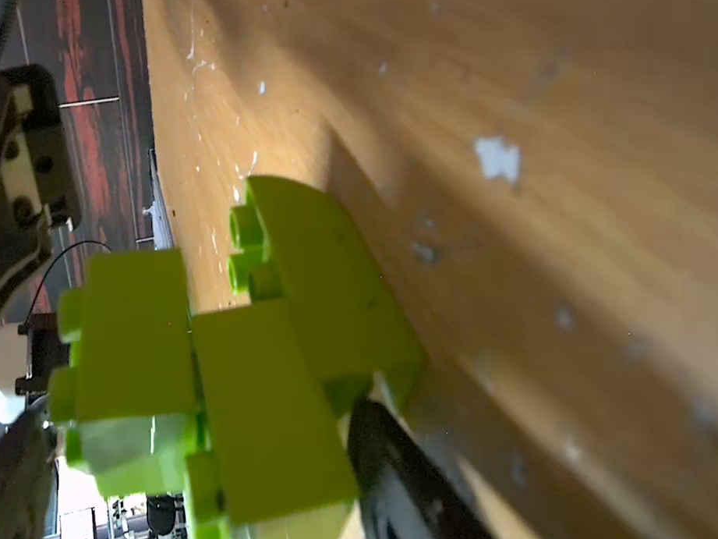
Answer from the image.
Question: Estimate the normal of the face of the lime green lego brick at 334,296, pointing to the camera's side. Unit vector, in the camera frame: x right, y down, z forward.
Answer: (0.11, -0.59, -0.80)

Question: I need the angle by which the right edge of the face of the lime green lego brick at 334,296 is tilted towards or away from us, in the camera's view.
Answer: 6° away from us

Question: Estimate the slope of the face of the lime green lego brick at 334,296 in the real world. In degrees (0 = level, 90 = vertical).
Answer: 84°

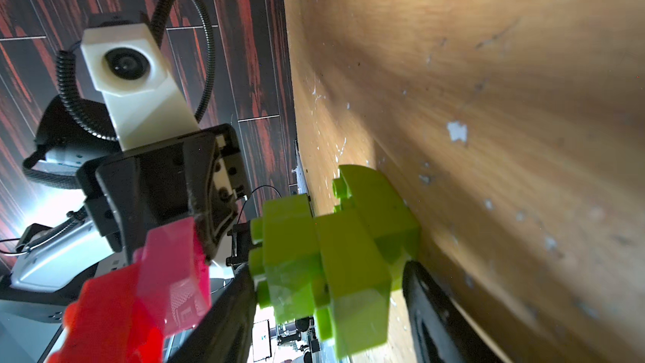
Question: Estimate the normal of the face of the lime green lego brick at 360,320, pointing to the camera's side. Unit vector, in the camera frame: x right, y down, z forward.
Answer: (0.21, 0.55, -0.81)

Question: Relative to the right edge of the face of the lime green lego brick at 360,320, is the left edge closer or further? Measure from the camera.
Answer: closer

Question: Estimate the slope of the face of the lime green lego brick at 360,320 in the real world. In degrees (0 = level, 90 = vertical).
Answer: 89°

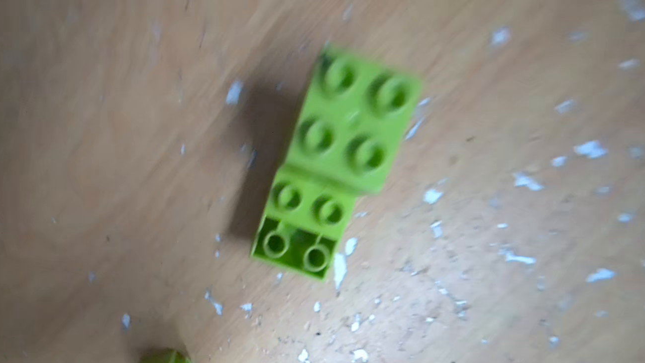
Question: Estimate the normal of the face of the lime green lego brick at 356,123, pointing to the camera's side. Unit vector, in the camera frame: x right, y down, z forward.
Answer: (0.24, -0.04, -0.97)

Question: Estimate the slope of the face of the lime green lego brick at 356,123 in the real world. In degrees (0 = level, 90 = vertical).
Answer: 3°

